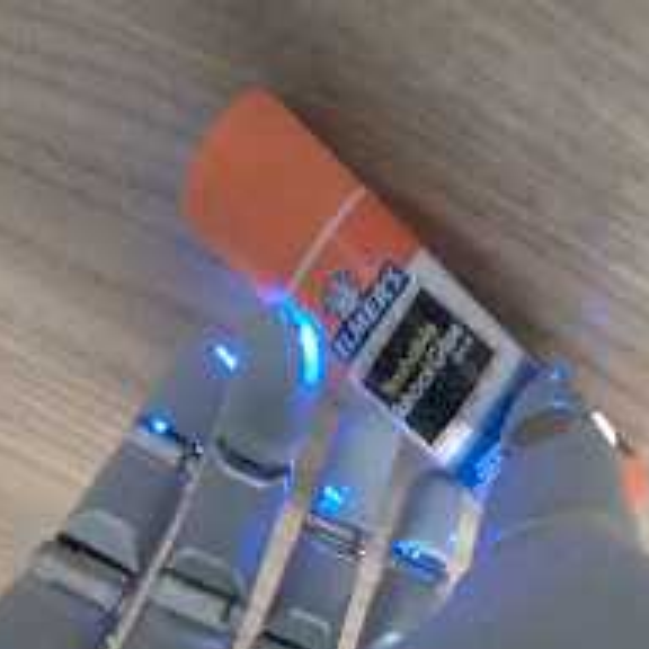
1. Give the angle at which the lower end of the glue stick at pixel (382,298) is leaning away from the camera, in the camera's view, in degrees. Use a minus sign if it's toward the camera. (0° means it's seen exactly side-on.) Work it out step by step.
Ends: lower (521,458); upper (222,112)
Axis, upper to lower (right, down, forward): (0.67, 0.68, -0.30)
Result: -17
